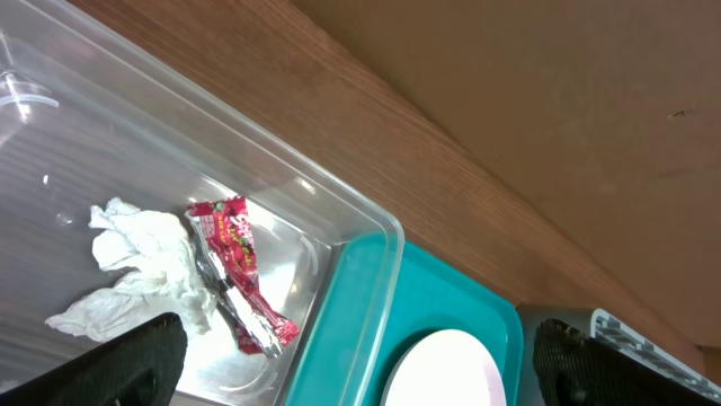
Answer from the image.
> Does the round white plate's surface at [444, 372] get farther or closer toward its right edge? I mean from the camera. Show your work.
Normal (right, down, forward): [0.53, -0.19, -0.83]
Result: Farther.
